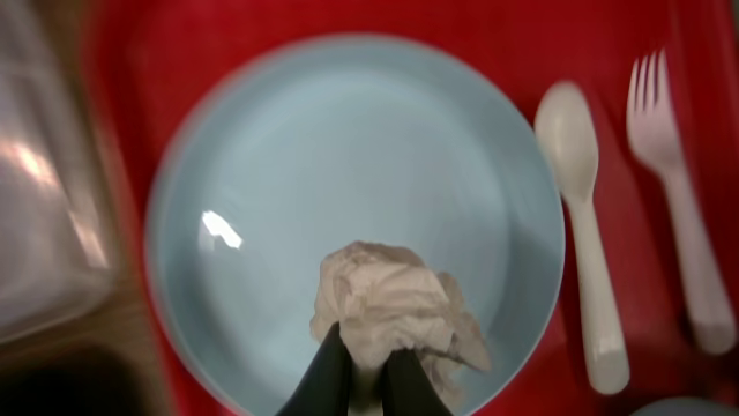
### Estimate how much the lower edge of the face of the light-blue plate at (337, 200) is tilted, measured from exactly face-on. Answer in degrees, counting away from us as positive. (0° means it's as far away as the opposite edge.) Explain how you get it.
Normal (right, down, forward): [0.06, 0.05, -1.00]
Result: 2

